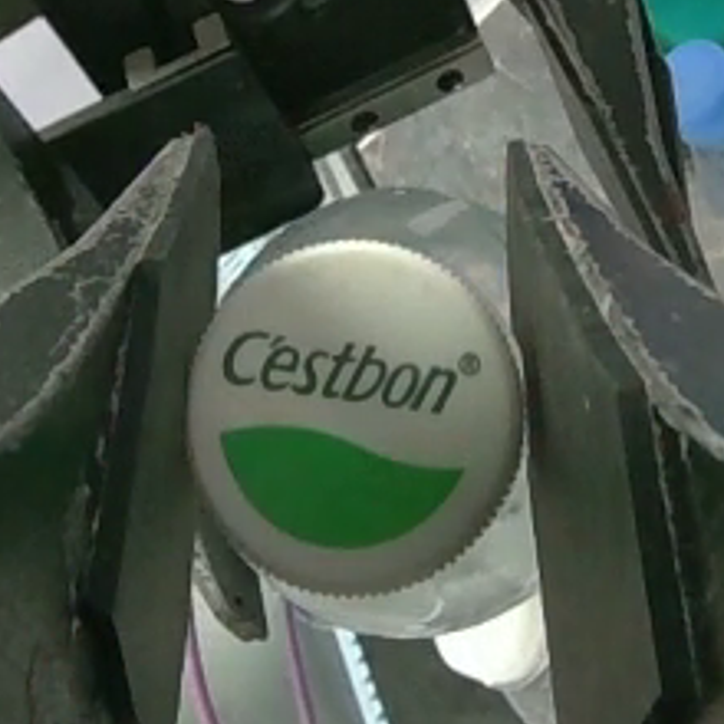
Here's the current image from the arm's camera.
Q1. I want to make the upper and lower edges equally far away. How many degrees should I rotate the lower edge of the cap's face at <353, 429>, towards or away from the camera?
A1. turn it towards the camera by 5 degrees

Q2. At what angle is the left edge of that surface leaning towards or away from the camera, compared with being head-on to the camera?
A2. away by 3 degrees

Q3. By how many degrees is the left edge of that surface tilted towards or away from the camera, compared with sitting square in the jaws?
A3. away by 1 degree

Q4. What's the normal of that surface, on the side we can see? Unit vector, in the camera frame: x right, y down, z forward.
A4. x=-0.04, y=0.05, z=-1.00

